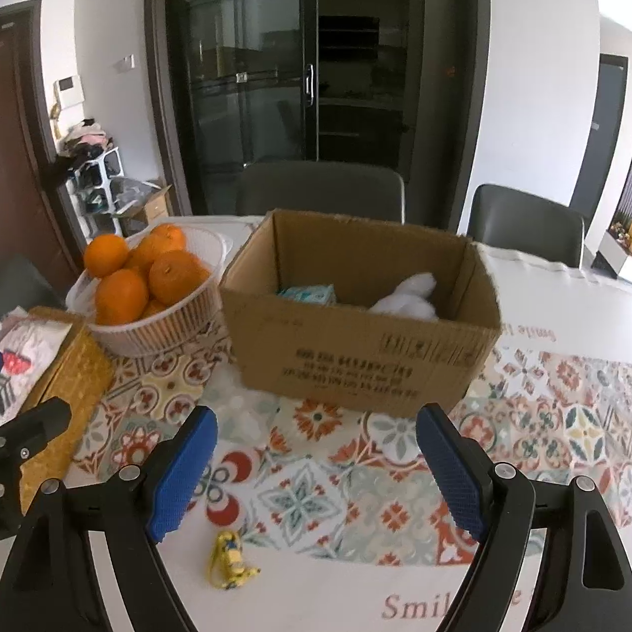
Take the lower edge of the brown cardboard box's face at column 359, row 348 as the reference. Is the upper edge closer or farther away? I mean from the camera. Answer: Closer.
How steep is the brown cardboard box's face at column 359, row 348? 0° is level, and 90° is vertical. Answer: 89 degrees.
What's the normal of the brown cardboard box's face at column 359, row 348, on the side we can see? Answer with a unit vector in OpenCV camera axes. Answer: (-0.23, 0.69, -0.69)
